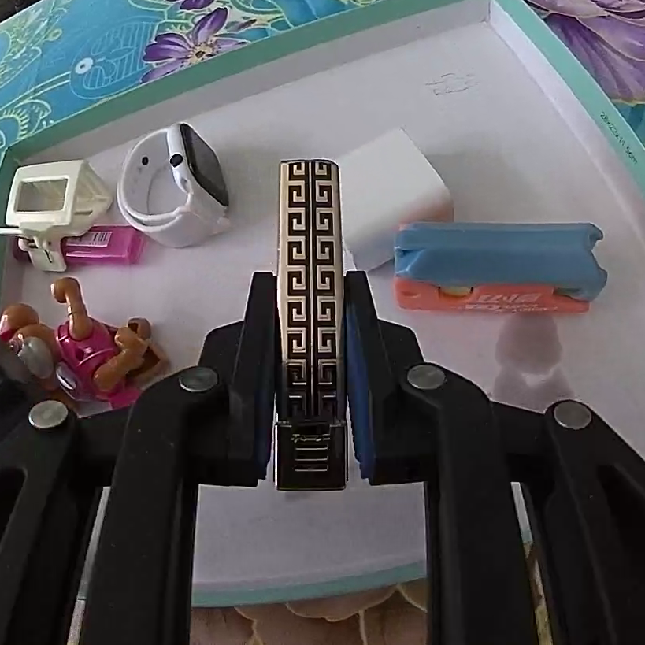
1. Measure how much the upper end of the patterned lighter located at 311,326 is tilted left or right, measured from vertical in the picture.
0°
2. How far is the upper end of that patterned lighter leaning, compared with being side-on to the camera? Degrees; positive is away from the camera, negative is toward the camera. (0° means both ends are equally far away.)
3
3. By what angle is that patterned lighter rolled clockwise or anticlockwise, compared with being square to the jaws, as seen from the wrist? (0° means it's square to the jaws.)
0°
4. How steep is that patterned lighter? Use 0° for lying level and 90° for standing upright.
13°
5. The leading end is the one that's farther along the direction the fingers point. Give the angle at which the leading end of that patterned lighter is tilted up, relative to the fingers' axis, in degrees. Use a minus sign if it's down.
53
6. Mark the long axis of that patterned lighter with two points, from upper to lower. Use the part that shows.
311,160 and 310,490
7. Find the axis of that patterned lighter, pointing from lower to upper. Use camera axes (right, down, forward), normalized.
(0.00, -1.00, 0.06)
